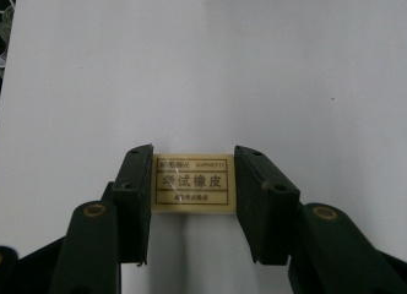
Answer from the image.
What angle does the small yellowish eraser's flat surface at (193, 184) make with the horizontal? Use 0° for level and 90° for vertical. 0 degrees.
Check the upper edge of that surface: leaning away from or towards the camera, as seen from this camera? Away.
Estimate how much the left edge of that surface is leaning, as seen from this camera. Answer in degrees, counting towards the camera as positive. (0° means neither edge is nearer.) 1
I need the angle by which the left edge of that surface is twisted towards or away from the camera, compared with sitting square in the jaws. 5 degrees away.
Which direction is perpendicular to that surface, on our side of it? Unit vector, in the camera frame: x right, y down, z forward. x=0.05, y=-0.29, z=-0.96
